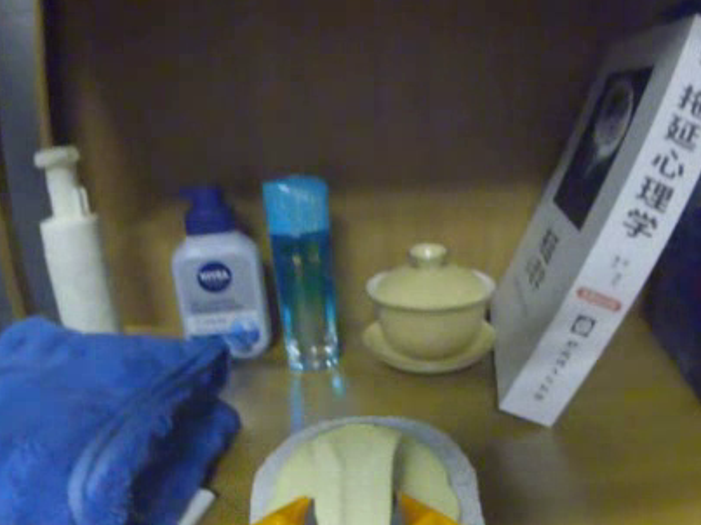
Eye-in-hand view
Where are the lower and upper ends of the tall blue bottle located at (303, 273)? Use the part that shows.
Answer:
(314, 371) and (293, 176)
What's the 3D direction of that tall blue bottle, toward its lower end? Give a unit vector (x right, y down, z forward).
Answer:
[0.06, 0.93, 0.35]
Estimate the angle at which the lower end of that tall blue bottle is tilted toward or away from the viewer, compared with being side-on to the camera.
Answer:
Away by 23 degrees
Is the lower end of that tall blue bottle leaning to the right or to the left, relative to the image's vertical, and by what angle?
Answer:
Right by 6 degrees
